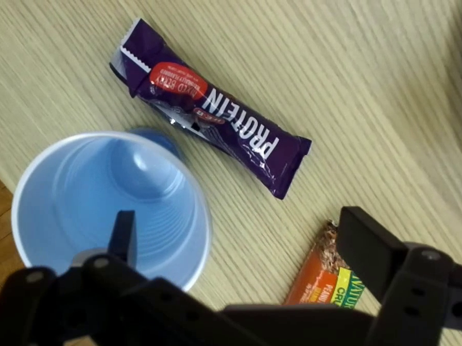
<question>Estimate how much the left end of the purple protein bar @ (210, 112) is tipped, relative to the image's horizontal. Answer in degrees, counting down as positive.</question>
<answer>-33</answer>
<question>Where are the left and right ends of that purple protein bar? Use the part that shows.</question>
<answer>(115, 50) and (304, 173)</answer>
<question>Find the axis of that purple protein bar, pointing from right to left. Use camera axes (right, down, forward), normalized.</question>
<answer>(-0.82, -0.53, -0.23)</answer>
